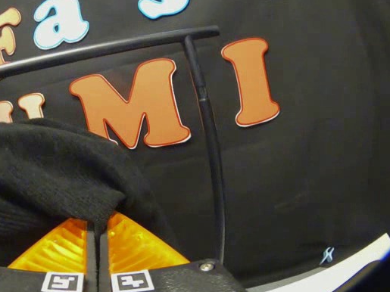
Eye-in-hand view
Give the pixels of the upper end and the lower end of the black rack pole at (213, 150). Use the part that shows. (184, 36) and (219, 264)
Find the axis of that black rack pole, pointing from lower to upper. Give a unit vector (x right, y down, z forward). x=-0.18, y=-0.96, z=-0.23
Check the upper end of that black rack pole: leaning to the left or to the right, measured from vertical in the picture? To the left.
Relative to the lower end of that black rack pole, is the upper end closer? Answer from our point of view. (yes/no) Yes.
